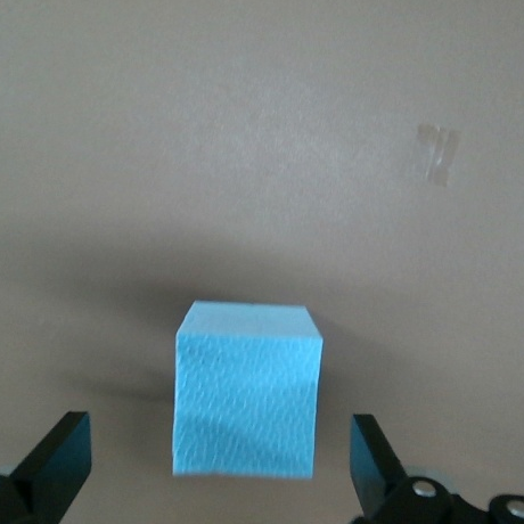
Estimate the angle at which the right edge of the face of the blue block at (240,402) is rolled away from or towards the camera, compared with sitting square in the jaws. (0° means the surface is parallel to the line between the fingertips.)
0 degrees
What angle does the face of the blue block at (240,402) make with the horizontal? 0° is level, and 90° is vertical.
4 degrees
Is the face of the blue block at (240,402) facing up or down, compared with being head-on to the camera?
down
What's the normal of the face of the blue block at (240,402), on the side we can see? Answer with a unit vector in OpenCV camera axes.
x=0.03, y=0.08, z=-1.00
